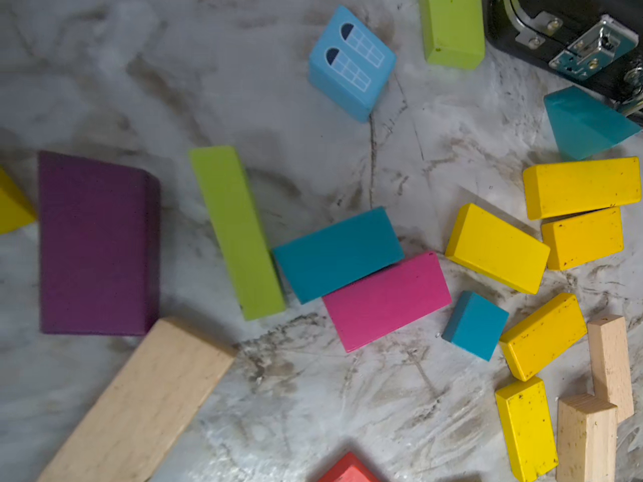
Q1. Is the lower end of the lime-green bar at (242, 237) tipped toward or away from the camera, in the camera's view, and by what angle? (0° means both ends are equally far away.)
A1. 6° toward the camera

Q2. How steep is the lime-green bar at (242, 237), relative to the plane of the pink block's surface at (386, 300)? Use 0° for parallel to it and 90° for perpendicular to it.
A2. 1°

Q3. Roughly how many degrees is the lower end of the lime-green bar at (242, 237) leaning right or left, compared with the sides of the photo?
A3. 18° right

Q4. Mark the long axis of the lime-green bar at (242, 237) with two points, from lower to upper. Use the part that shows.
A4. (267, 315) and (212, 146)

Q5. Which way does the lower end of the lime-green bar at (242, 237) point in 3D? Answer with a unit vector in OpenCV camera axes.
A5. [0.23, 0.97, -0.07]

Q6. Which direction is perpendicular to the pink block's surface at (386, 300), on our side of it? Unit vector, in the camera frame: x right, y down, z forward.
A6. [0.04, -0.06, -1.00]

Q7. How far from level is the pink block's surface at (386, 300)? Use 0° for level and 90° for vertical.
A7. 1°

